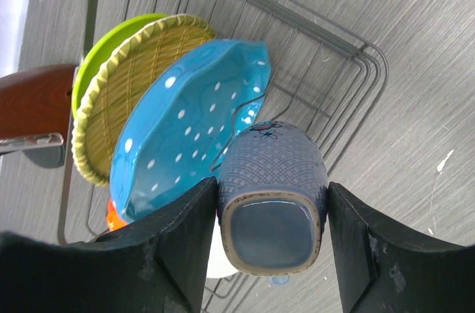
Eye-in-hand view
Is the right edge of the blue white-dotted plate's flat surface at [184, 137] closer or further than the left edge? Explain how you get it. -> Normal (right, down, forward): [0.82, 0.54, -0.21]
Result: further
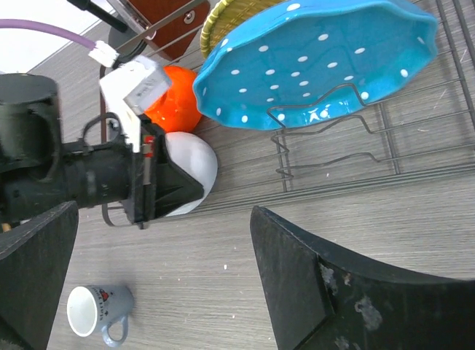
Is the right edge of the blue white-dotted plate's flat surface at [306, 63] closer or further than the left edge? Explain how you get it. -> Normal (right, down, forward): [0.10, 0.97, -0.24]
Result: further
